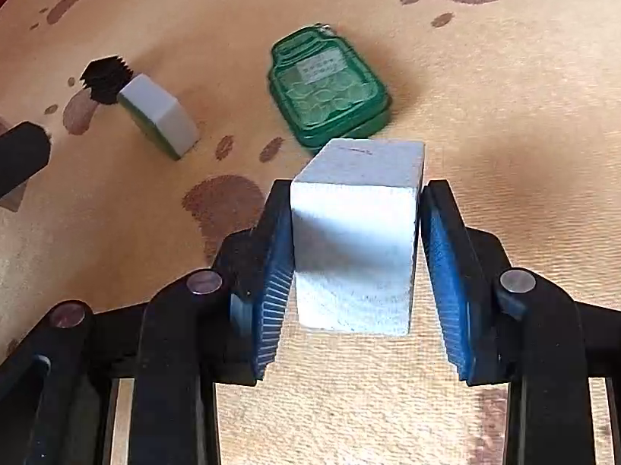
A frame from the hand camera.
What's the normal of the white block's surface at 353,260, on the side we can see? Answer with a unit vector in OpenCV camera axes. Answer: x=-0.22, y=0.47, z=-0.85
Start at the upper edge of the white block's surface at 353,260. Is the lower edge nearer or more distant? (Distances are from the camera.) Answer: More distant
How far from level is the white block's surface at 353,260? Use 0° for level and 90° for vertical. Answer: 54°
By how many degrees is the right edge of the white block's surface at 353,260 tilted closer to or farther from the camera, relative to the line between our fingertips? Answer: 7° closer to the camera
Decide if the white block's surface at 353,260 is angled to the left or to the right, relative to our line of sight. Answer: To the left
